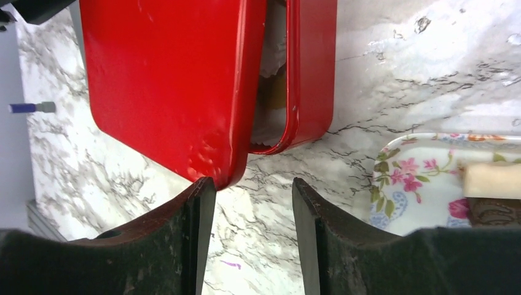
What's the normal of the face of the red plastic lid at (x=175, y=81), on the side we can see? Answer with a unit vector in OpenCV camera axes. [-0.60, 0.18, -0.78]
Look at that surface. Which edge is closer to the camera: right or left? right
